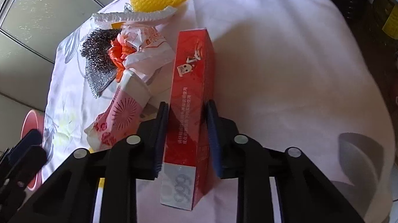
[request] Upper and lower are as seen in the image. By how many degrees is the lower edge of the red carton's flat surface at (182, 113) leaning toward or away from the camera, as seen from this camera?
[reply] 6 degrees toward the camera
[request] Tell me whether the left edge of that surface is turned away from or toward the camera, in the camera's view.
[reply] away from the camera
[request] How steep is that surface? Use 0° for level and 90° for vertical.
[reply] 13 degrees
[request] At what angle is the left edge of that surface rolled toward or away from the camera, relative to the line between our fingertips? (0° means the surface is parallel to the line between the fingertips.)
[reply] 15 degrees away from the camera
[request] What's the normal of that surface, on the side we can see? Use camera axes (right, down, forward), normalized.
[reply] x=-0.18, y=-0.10, z=-0.98
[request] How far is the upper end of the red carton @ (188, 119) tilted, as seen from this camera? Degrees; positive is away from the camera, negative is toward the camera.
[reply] 2
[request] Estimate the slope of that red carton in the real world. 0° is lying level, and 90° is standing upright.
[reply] 4 degrees
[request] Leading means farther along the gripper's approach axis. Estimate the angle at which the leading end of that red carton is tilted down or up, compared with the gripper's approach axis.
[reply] 55 degrees up
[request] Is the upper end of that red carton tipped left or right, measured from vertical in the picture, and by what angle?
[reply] 5 degrees right
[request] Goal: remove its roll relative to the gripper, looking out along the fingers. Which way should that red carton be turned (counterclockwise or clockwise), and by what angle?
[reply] turn it 6 degrees counterclockwise
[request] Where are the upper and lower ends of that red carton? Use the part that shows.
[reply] (195, 28) and (179, 209)
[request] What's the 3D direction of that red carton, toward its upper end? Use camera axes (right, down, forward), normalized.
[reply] x=0.07, y=-0.99, z=0.08
